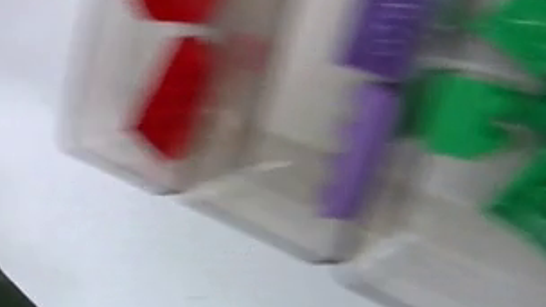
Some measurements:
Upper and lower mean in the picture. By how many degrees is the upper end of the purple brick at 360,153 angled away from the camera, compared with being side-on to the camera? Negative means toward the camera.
-13
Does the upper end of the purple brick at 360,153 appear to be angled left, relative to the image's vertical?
No.
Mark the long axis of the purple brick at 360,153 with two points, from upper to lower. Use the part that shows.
387,84 and 333,220
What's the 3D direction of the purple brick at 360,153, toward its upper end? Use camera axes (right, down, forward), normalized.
(0.31, -0.91, -0.26)
